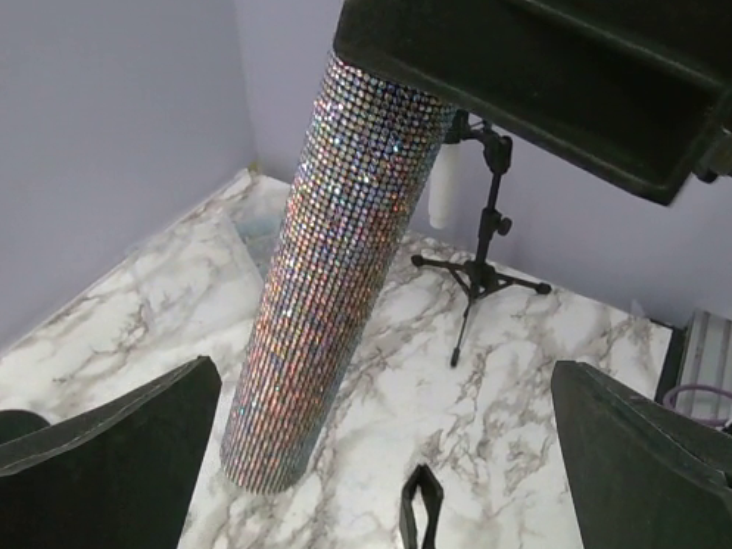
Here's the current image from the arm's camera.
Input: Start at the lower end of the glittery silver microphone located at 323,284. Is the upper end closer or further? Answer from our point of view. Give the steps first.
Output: Ends: upper 392,78; lower 254,492
Axis, lower to upper (right, down, forward): (0.30, -0.80, -0.53)
Result: Closer.
